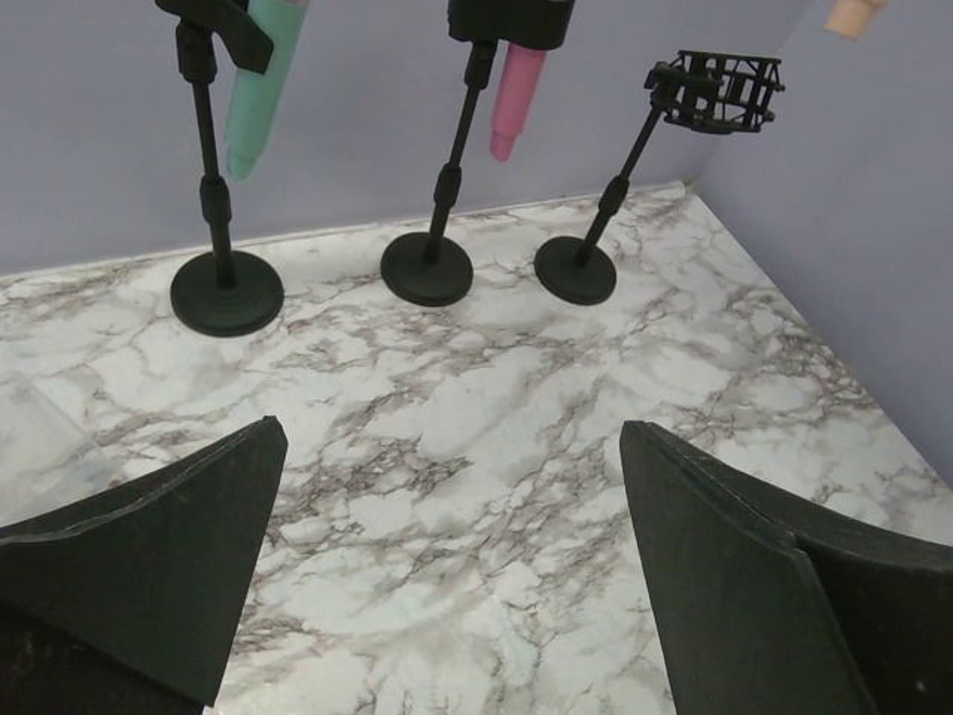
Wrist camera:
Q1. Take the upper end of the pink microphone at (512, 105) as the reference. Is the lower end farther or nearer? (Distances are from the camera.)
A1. farther

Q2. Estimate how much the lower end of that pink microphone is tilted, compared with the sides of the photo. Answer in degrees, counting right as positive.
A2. -15

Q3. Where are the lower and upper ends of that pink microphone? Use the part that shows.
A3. (497, 160) and (528, 46)

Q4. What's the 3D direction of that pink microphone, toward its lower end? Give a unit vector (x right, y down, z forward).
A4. [-0.18, 0.53, 0.83]

